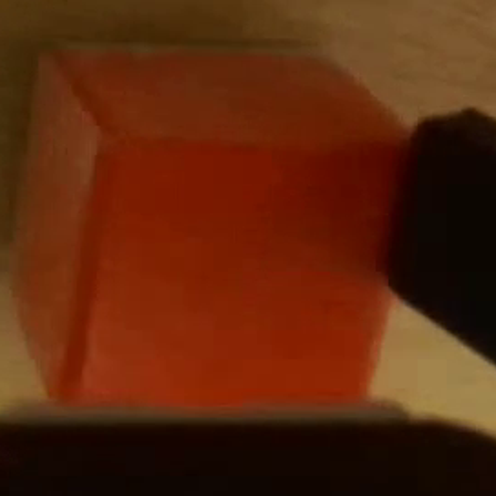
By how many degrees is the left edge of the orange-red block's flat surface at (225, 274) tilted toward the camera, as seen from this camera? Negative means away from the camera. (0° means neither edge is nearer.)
22
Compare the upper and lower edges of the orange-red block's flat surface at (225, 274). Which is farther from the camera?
The lower edge
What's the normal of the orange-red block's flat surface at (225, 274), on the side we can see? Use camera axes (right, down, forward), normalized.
(0.35, 0.44, -0.83)
